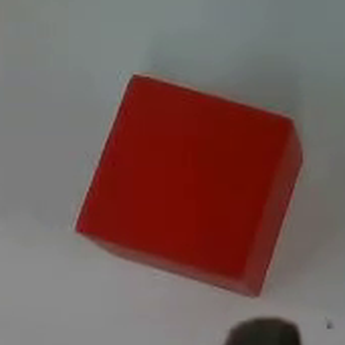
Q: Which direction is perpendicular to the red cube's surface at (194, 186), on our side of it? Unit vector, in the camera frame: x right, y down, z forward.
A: x=-0.16, y=-0.23, z=-0.96
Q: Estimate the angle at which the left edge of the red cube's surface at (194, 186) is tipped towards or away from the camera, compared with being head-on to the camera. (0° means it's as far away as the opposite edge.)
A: 8 degrees away from the camera
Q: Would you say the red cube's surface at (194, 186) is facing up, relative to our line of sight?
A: yes
